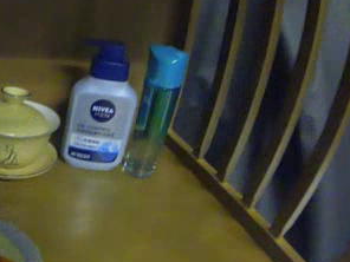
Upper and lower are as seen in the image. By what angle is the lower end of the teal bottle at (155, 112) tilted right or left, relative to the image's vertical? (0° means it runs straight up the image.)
Left by 15 degrees.
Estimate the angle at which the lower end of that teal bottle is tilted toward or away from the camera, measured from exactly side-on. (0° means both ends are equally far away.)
Away by 21 degrees.
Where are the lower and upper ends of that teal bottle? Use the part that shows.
(135, 177) and (171, 46)
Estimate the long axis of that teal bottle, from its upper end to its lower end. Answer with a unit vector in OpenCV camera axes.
x=-0.25, y=0.89, z=0.39
